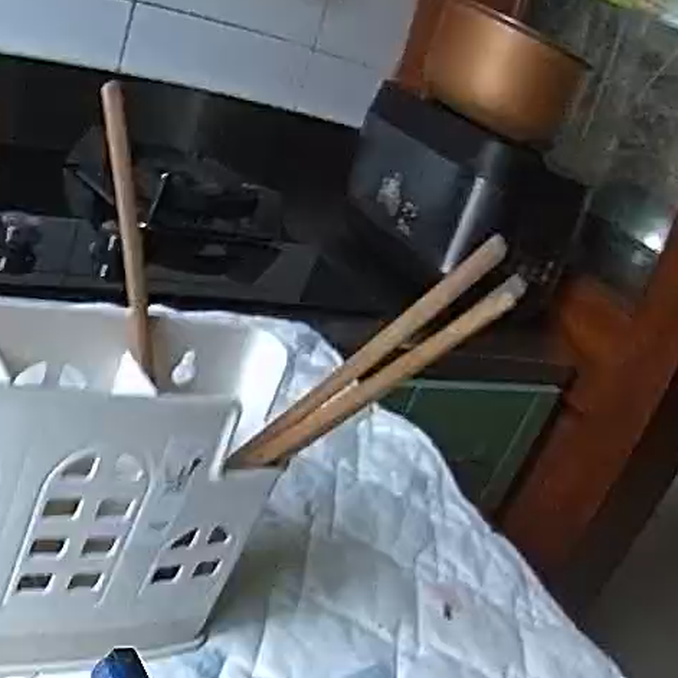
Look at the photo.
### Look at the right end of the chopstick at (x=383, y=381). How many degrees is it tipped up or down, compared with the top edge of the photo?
33° up

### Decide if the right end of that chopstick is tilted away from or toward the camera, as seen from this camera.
Toward

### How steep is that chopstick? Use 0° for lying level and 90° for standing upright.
60°

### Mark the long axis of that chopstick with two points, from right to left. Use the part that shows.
(x=526, y=284) and (x=234, y=474)

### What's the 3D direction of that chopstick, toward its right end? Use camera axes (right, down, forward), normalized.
x=0.77, y=-0.52, z=-0.36

